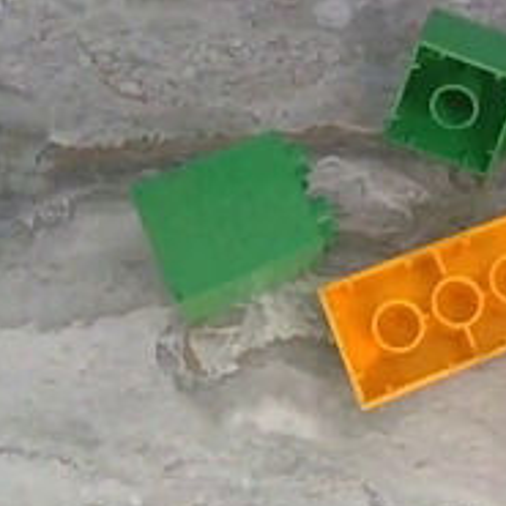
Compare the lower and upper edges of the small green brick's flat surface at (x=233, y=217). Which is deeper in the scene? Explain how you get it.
Normal (right, down, forward): x=-0.05, y=-0.18, z=-0.98
Result: upper
